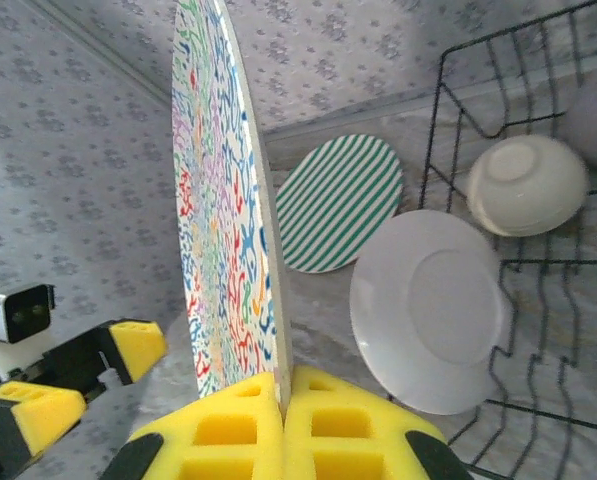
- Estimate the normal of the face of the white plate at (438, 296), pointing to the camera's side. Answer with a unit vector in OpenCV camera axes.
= [0.29, -0.30, -0.91]
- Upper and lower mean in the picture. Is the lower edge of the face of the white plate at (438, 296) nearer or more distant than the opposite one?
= nearer
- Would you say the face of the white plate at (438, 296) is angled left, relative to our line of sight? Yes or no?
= no
